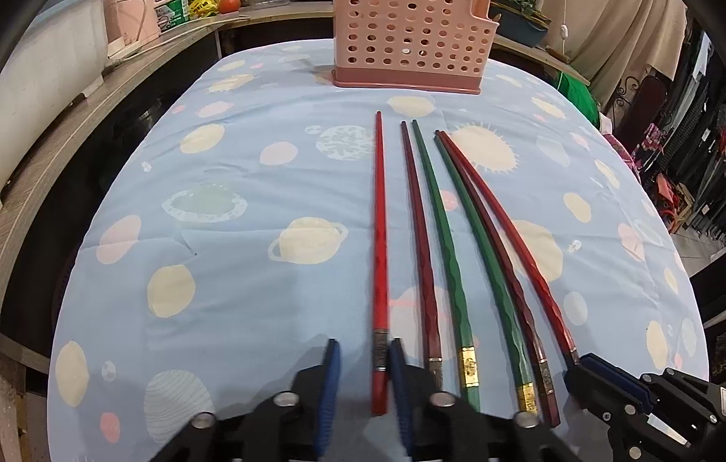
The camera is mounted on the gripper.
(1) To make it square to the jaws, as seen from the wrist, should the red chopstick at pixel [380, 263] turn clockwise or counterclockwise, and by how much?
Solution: turn it CCW by 2 degrees
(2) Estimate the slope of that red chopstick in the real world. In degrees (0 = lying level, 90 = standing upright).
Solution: 0 degrees
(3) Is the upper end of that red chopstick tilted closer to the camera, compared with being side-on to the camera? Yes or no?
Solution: no
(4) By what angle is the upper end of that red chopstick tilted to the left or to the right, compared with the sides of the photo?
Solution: 0 degrees
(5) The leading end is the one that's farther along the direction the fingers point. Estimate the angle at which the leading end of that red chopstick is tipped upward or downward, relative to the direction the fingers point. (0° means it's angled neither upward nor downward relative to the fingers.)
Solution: up by 47 degrees
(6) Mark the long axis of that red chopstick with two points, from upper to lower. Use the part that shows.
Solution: [377, 111] and [379, 415]
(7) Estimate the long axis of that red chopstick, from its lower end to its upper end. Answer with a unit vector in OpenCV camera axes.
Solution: (0.03, -0.80, 0.60)
